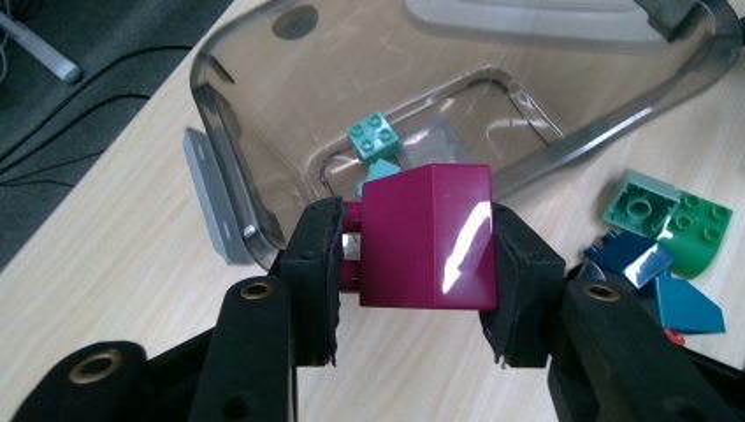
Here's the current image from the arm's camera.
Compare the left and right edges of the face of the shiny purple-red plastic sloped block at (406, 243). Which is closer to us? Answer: The right edge.
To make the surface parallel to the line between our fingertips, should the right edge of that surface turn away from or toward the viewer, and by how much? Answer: Turn it 38° away from the viewer.
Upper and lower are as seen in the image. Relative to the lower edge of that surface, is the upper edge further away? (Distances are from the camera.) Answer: Yes.
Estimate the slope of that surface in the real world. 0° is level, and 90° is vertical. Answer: 28°.
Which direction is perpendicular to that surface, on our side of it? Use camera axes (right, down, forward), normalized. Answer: (-0.61, -0.21, -0.76)
